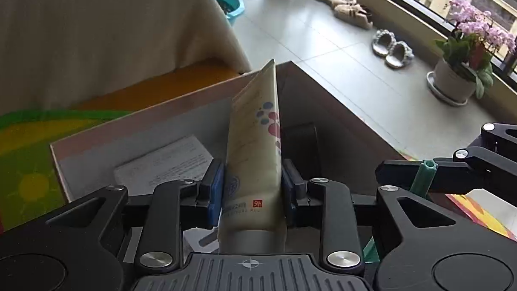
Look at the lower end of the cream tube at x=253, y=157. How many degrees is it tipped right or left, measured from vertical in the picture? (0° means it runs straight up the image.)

Left by 4°.

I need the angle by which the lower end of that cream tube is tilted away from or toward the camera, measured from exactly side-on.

Toward the camera by 41°.

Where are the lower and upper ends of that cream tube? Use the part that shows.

x=246, y=255 and x=260, y=59

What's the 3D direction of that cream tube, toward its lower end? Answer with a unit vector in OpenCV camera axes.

(-0.05, 0.77, -0.63)

